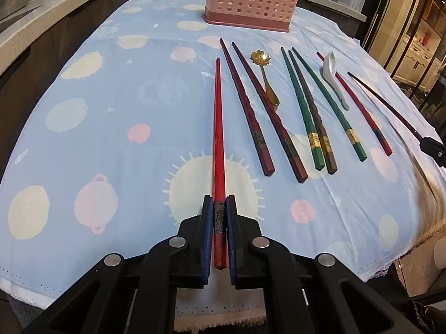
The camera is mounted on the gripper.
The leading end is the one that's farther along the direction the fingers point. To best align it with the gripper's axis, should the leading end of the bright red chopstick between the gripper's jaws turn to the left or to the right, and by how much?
0 degrees

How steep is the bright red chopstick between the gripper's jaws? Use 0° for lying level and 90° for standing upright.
4 degrees

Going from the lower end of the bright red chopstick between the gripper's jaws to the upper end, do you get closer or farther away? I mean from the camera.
farther away

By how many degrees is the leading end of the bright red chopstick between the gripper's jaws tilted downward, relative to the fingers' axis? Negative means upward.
-32

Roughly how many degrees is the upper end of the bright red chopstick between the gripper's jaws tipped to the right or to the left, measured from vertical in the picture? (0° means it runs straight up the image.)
1 degree to the left

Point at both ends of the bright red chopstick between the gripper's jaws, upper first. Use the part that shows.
(217, 57) and (220, 269)

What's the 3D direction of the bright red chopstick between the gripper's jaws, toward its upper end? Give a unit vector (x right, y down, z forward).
(-0.02, -0.80, 0.60)

